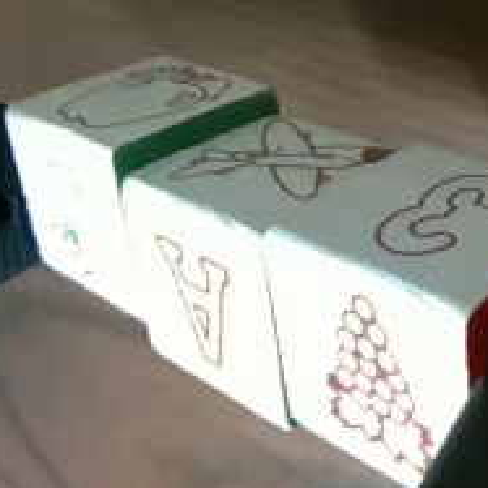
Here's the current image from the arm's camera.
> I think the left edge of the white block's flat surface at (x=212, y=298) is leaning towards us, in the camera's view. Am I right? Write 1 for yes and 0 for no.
0
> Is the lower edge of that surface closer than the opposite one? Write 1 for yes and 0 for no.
0
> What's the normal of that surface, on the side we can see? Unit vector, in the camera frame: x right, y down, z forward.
[-0.76, 0.39, -0.52]
